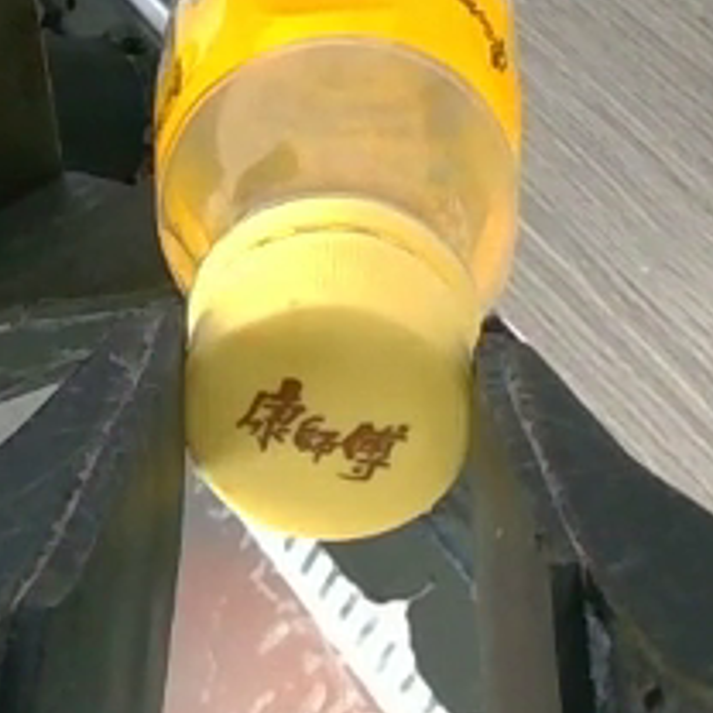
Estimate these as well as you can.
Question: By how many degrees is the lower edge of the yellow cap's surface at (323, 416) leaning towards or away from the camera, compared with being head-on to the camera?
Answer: away from the camera by 32 degrees

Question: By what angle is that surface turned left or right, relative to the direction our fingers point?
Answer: right by 1 degree

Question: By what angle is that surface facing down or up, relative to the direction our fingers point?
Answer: up by 28 degrees

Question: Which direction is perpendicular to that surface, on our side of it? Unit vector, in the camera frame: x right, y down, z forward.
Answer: [0.01, 0.49, -0.87]

